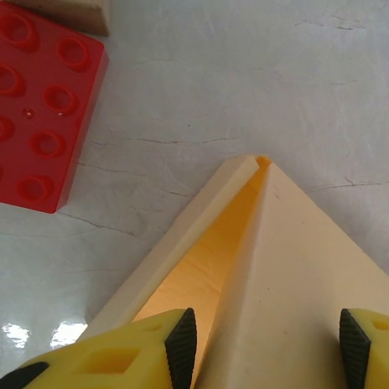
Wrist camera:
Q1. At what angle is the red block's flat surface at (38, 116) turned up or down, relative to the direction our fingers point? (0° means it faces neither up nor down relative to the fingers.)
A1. 14 degrees up

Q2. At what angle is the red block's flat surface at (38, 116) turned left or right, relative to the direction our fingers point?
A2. 27 degrees right

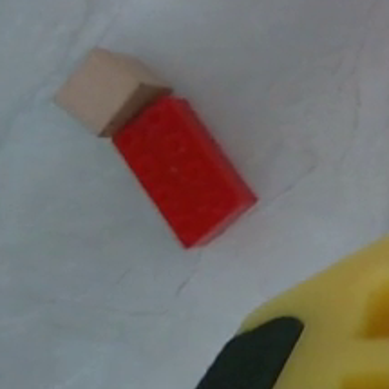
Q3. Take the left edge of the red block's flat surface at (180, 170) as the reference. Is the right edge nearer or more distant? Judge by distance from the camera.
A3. Nearer

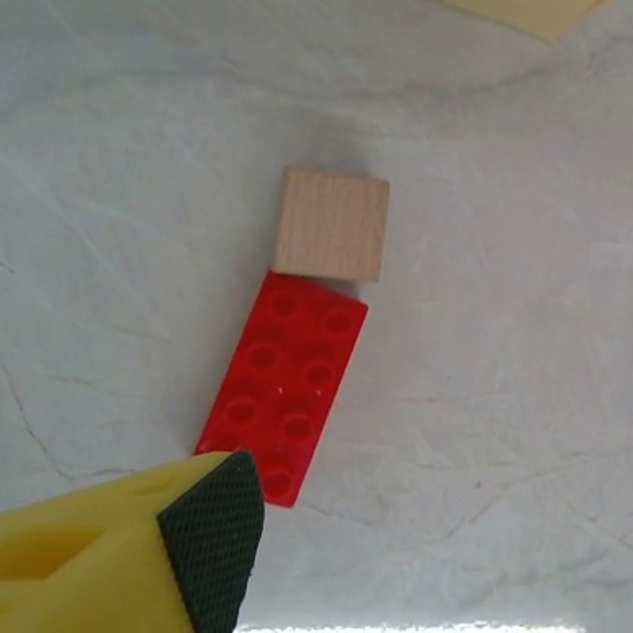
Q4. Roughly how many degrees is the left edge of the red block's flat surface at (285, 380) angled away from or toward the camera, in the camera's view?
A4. 6 degrees toward the camera

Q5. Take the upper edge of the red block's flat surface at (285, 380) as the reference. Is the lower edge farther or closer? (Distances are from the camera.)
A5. Farther

